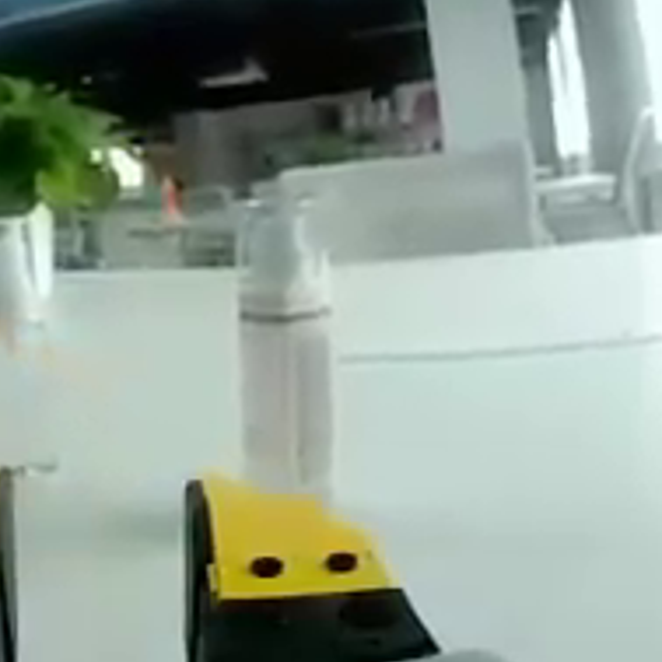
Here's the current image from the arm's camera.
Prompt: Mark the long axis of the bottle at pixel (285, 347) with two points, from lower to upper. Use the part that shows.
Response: (288, 498) and (276, 194)

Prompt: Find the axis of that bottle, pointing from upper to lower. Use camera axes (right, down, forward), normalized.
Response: x=0.05, y=0.98, z=0.19

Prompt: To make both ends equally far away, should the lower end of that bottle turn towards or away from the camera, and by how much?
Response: turn it towards the camera by 12 degrees

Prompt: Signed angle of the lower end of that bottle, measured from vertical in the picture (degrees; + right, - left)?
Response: 2

